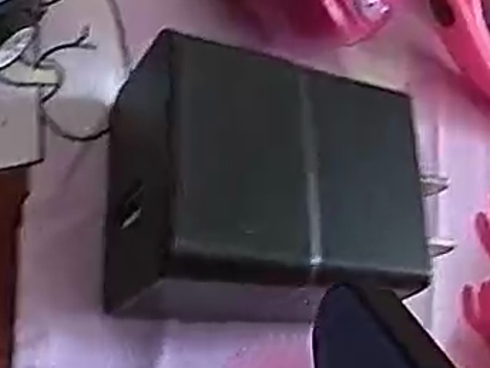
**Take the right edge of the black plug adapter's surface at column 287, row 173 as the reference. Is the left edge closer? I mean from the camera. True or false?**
true

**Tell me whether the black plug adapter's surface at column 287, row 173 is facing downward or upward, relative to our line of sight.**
up

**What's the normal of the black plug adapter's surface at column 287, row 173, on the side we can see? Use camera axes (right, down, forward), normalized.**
[0.49, -0.32, -0.81]

